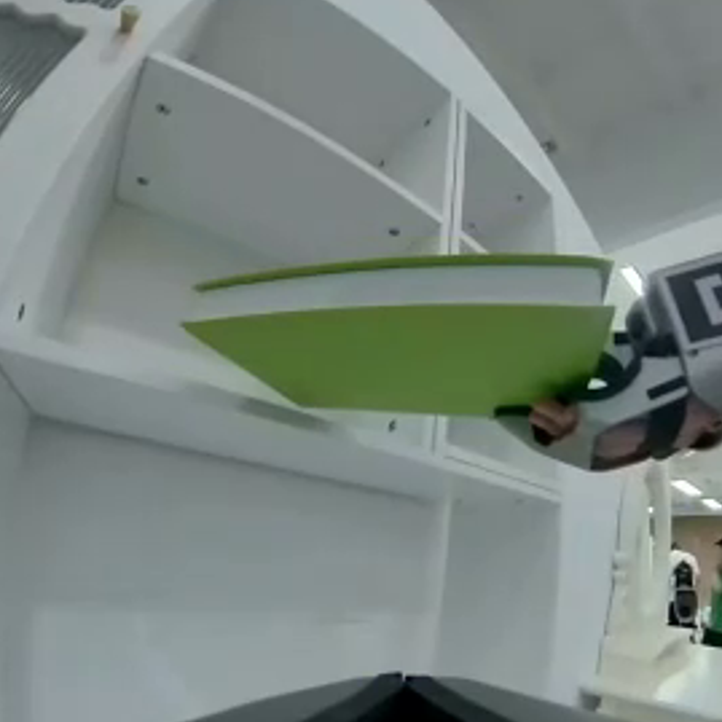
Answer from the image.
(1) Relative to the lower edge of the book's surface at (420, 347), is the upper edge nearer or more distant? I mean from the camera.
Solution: Nearer
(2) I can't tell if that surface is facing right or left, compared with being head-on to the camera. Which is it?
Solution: Left
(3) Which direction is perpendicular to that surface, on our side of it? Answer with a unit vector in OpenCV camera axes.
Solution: (-0.19, 0.89, -0.40)
